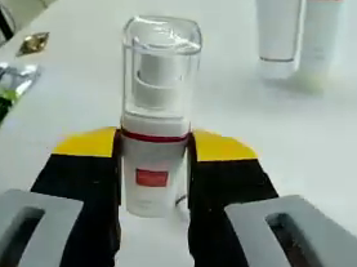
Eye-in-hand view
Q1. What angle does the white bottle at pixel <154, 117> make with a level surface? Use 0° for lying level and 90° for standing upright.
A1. 65°

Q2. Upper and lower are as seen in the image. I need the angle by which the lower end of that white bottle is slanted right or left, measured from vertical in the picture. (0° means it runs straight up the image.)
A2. left by 3°

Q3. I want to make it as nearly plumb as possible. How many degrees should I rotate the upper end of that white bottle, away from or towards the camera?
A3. turn it towards the camera by 15°

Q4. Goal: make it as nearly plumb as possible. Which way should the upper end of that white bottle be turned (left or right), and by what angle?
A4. turn it left by 21°

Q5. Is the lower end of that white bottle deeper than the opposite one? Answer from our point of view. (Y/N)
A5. Y

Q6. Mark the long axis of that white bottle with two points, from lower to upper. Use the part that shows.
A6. <148, 217> and <160, 15>

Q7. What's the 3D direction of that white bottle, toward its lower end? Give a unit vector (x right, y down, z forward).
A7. x=-0.08, y=0.81, z=0.58

